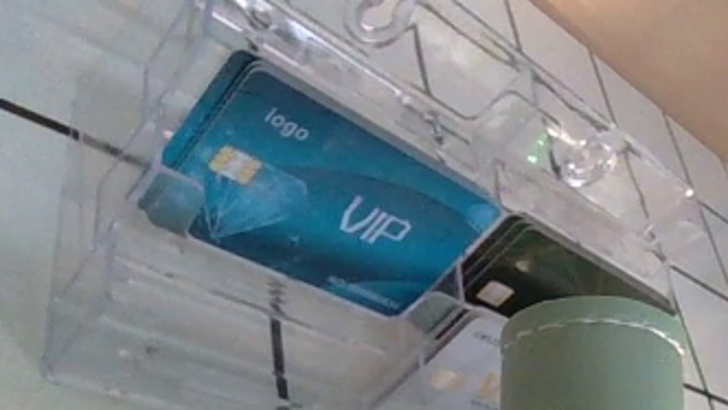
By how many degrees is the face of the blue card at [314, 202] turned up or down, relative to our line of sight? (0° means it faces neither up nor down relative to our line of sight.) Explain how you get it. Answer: Normal (right, down, forward): x=0.17, y=0.61, z=-0.77
Result: Down by 38°.
